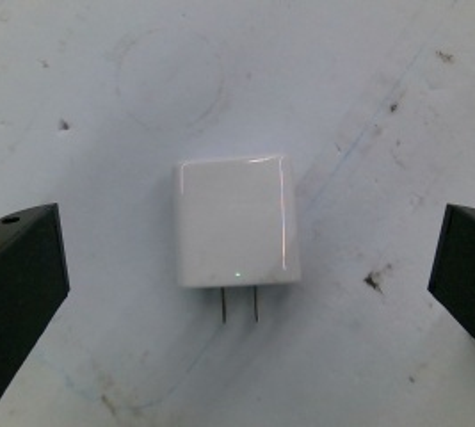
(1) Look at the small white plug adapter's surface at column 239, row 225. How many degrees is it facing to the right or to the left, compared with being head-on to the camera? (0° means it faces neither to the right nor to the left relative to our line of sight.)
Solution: 2 deg left
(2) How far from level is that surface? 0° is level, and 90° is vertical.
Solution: 0 deg
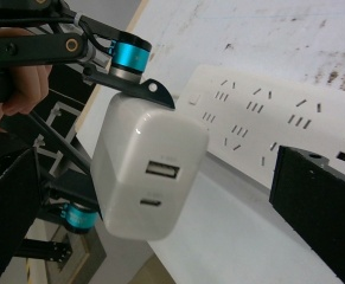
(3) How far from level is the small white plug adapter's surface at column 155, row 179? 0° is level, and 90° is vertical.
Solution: 73 deg
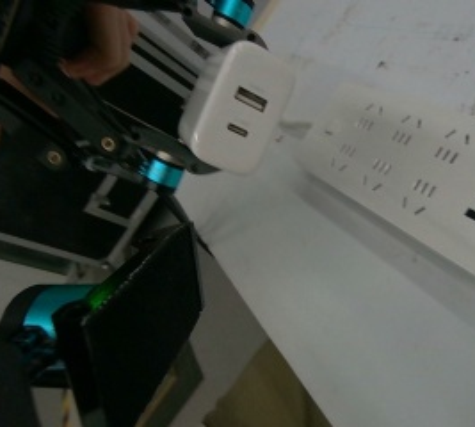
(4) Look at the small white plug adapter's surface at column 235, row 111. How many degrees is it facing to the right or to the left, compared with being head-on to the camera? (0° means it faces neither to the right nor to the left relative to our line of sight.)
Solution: 6 deg right
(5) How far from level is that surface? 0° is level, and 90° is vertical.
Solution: 72 deg
